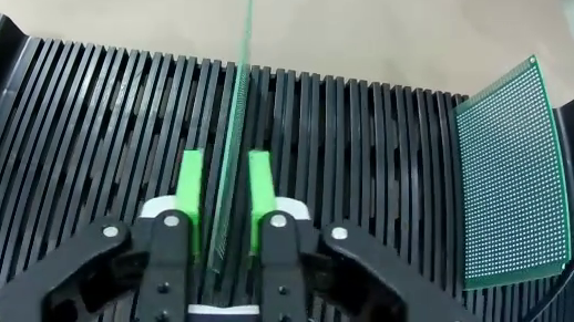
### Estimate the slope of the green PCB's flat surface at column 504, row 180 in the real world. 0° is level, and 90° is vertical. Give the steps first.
Normal (right, down, forward): [-0.92, -0.23, -0.32]
Up: [0.17, -0.31, -0.94]
Result: 77 degrees

